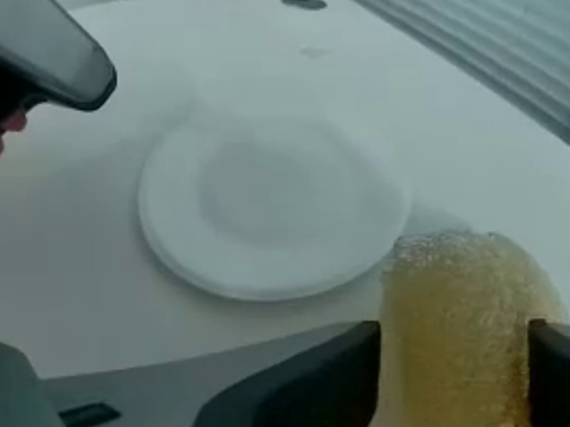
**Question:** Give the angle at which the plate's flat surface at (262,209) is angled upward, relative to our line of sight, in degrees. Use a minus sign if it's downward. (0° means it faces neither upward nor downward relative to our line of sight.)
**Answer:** 38

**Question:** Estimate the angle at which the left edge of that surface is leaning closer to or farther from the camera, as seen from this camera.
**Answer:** farther from the camera by 7°

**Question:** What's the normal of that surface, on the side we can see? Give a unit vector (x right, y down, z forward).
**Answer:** x=-0.05, y=-0.60, z=-0.80

